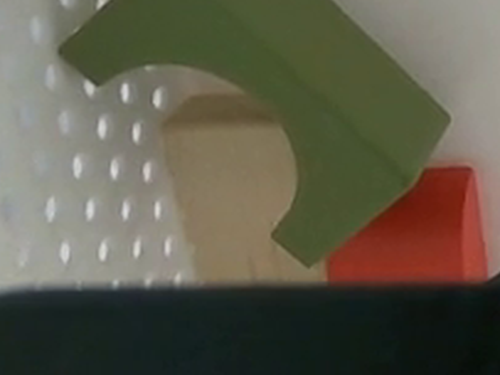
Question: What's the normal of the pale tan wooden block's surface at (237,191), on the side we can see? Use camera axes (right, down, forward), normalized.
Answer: (-0.45, 0.52, -0.72)

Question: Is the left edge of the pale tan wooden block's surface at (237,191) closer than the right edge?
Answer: No.

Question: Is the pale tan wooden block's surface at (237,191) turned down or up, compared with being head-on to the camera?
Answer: Down.

